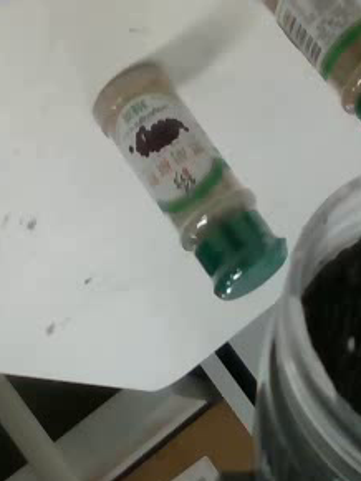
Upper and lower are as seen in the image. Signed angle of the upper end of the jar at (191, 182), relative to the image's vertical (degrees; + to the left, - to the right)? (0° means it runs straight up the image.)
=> 34
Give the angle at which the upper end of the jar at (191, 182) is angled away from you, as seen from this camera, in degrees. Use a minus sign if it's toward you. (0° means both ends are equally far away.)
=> 22
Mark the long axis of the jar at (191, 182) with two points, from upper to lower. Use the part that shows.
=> (119, 73) and (259, 285)
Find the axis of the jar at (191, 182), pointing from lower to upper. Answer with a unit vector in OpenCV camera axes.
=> [-0.52, -0.79, 0.34]
